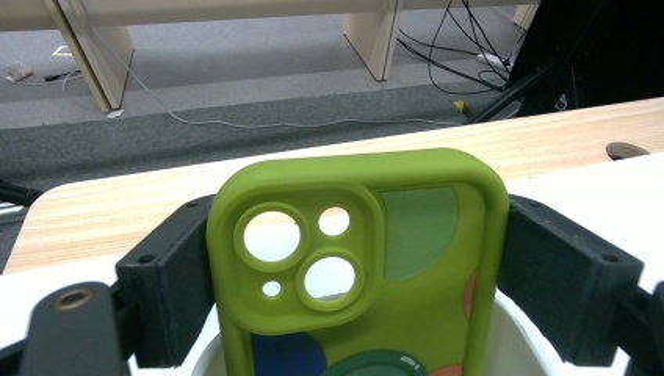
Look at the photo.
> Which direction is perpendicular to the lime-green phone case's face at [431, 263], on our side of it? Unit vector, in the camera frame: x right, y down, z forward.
[0.13, 0.35, -0.93]
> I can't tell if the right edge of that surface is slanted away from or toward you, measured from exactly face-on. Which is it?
away from me
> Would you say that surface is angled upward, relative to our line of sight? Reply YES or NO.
NO
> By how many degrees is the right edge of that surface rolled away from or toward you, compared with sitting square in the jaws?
7 degrees away from me
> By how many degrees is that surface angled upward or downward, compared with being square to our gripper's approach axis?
3 degrees downward
